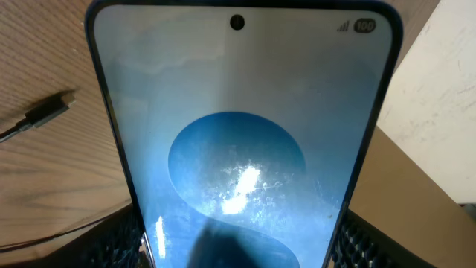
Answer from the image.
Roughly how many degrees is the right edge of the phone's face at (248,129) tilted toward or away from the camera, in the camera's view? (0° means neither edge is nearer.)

Toward the camera by 2°.

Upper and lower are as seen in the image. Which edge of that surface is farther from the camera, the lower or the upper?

The lower edge.

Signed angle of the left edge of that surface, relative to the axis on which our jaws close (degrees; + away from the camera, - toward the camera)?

3

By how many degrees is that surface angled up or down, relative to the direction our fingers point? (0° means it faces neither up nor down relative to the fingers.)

0°.

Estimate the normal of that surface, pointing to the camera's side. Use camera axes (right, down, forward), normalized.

[-0.07, 0.44, -0.89]

